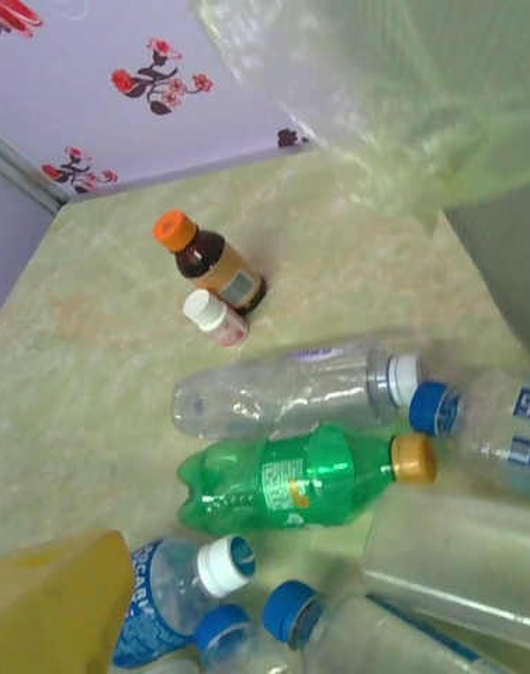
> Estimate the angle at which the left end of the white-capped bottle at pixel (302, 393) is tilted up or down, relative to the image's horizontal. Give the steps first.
Ends: left (171, 409); right (425, 378)
Result: 7° down
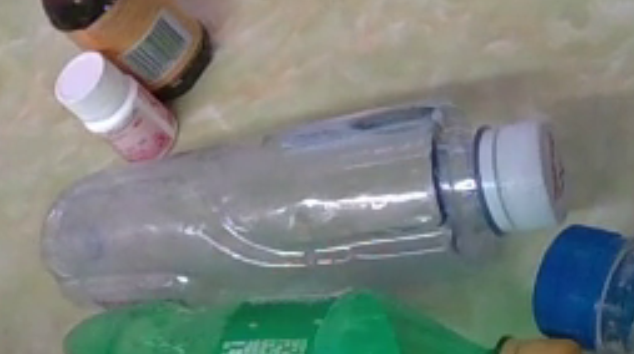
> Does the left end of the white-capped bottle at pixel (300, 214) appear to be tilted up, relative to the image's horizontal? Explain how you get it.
Ends: left (43, 255); right (562, 172)
Result: no
